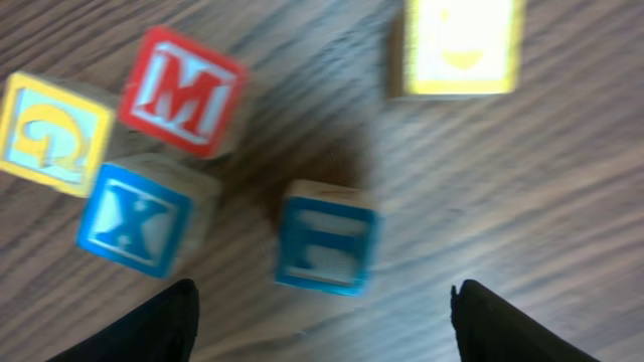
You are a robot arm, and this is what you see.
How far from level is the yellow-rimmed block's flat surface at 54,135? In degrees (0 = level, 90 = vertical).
1 deg.
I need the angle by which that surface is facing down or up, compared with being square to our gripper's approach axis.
Up by 15 deg.
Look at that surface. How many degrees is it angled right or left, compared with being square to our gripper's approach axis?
0 deg.
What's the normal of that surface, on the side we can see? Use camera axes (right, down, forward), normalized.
(0.00, 0.19, -0.98)
